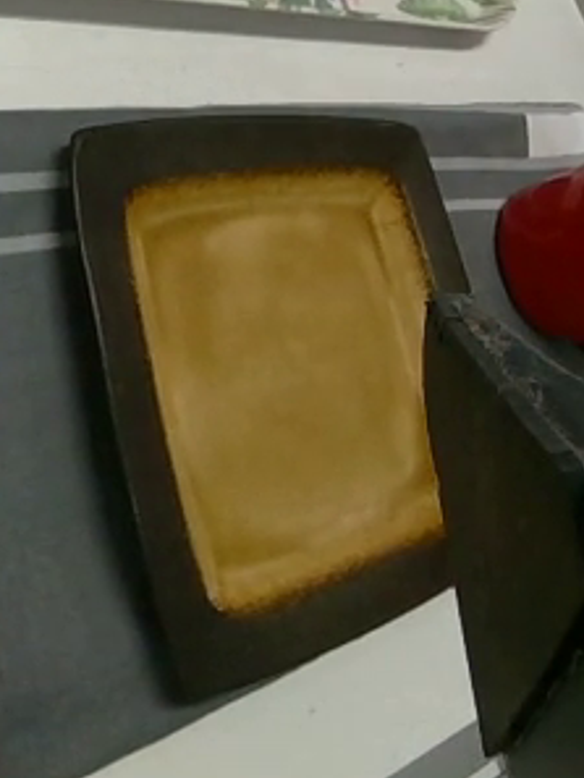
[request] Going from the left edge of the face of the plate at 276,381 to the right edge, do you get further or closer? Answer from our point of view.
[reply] Further.
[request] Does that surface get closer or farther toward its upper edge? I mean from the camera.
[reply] Farther.
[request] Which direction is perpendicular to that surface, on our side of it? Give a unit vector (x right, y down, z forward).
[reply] x=0.66, y=-0.14, z=-0.74
